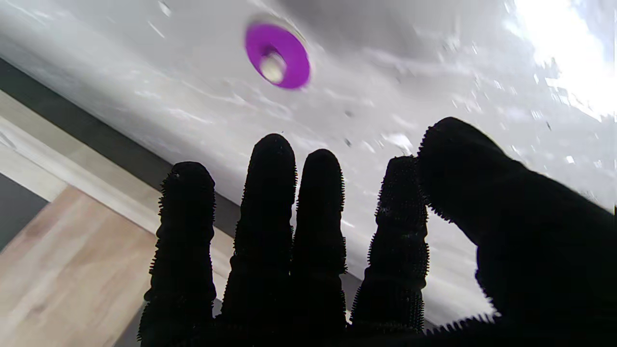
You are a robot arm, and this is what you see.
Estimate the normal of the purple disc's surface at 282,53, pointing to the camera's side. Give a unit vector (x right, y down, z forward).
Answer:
[-0.43, 0.78, -0.45]
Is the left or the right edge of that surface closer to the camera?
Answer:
right
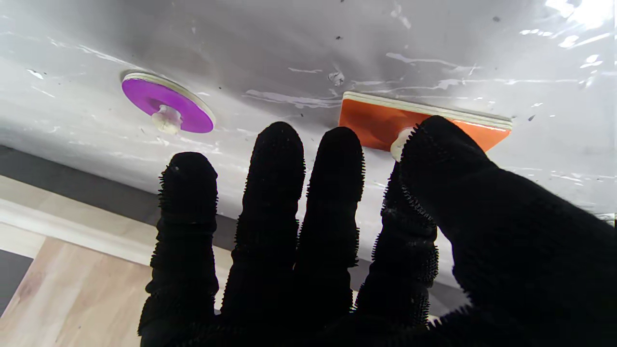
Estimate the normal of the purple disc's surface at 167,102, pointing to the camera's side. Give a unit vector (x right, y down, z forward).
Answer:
[-0.24, 0.90, -0.36]
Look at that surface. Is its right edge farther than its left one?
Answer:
no
